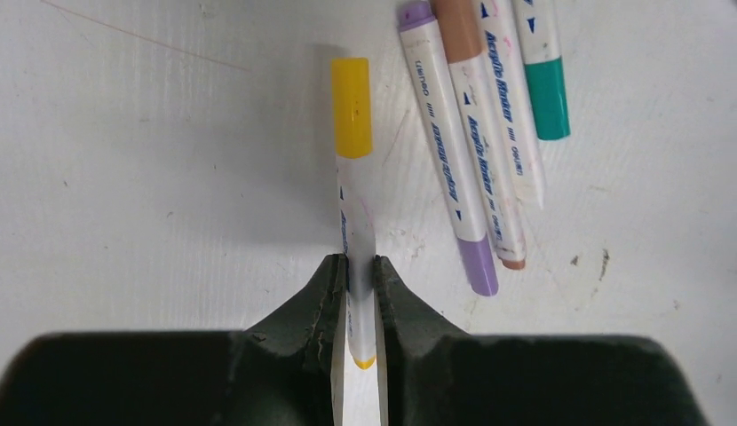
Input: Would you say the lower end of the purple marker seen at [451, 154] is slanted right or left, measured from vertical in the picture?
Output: right
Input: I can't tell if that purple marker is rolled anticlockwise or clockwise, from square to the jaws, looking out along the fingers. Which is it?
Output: anticlockwise
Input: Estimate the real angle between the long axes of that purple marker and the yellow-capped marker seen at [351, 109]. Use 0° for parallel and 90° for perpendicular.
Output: 16 degrees
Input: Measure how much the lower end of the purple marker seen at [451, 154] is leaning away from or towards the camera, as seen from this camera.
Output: away from the camera by 23 degrees
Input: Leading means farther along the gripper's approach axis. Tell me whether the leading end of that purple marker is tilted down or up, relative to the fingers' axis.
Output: up
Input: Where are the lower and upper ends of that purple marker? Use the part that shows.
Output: [487, 296] and [411, 3]
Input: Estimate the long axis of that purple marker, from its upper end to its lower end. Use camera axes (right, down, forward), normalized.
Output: [0.33, 0.85, 0.41]
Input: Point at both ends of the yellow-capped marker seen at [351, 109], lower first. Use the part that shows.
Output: [355, 158] and [347, 58]
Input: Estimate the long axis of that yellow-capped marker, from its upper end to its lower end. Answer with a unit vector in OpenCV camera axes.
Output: [0.07, 0.94, 0.34]
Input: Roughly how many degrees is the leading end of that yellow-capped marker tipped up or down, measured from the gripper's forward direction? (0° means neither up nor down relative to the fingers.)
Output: up by 60 degrees
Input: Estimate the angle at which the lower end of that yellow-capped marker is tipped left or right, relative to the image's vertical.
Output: right by 5 degrees
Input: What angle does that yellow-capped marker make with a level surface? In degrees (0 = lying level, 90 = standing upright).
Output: 3 degrees
